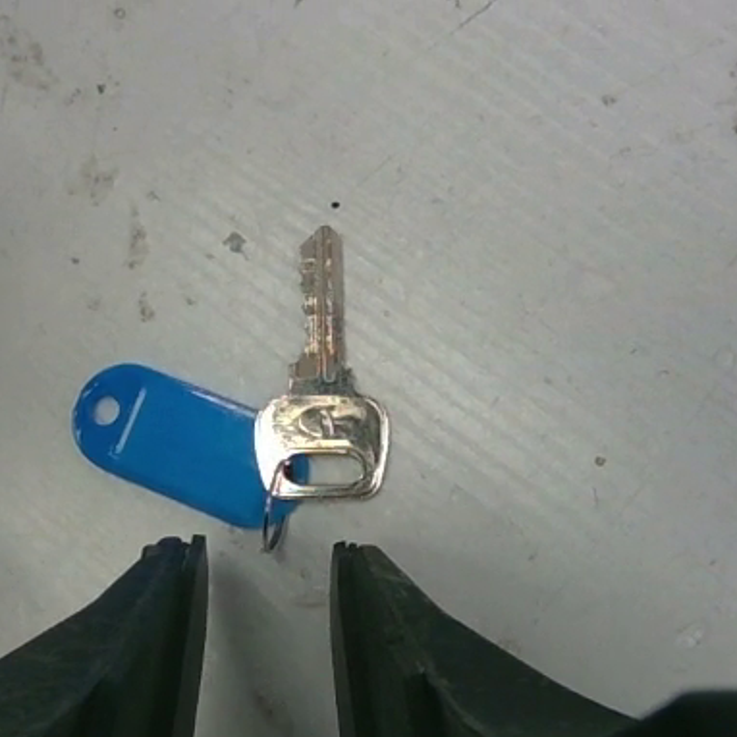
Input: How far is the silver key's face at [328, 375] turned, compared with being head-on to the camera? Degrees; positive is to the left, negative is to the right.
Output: 0
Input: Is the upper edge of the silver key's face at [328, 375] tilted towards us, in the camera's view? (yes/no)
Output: no
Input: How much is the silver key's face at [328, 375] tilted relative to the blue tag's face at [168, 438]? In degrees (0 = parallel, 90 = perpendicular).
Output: 7°
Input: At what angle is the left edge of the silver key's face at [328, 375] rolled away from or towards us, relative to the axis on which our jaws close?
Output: away from us by 3°
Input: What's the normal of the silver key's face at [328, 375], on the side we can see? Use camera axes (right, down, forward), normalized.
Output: x=0.05, y=-0.22, z=-0.97
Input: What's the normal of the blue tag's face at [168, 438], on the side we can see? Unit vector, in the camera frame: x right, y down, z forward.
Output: x=-0.08, y=-0.21, z=-0.97
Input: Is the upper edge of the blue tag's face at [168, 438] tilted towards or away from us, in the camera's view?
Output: away from us
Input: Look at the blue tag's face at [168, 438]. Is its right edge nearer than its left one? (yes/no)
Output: yes
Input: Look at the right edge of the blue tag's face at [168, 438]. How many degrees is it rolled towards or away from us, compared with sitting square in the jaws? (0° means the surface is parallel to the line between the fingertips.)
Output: towards us by 11°
